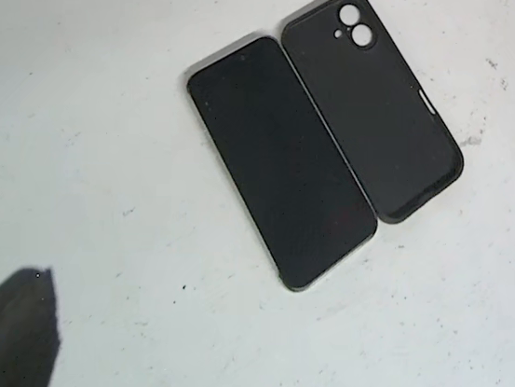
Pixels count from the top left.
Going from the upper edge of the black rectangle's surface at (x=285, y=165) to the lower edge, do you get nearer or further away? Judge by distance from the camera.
nearer
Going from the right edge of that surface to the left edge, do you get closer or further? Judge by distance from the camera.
closer
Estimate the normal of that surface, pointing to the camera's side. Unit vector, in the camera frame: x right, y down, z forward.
(0.10, -0.17, -0.98)
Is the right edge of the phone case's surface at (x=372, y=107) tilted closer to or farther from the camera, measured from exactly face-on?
farther from the camera
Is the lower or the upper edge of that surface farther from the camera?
the upper edge
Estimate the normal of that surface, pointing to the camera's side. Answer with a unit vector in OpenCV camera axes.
(0.11, -0.19, -0.98)
